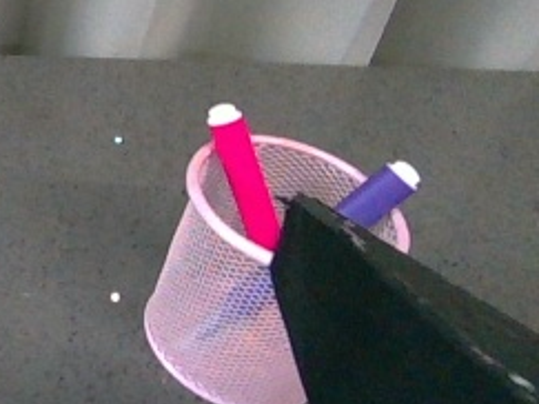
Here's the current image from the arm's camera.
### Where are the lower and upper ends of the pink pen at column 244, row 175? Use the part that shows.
column 270, row 249 and column 219, row 104

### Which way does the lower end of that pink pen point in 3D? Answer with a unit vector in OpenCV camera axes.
[0.26, 0.89, 0.38]

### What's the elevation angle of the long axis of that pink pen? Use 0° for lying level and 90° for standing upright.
55°

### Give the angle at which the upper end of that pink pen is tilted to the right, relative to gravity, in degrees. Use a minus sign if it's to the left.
-35

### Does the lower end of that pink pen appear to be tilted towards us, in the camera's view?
No

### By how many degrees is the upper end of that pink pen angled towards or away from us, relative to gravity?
8° away from us

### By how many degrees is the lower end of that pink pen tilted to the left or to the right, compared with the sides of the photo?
19° to the right

